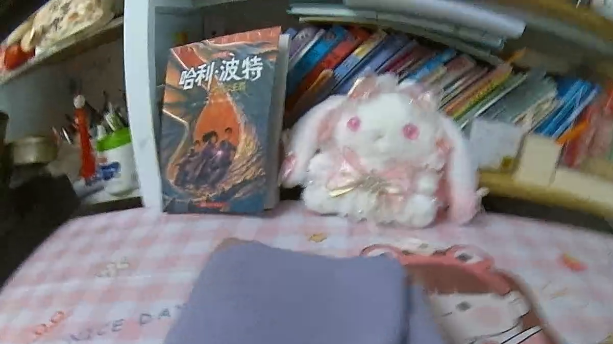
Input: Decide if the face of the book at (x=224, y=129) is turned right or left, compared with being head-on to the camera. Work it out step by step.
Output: Normal (right, down, forward): [-0.36, 0.07, -0.93]
Result: Left
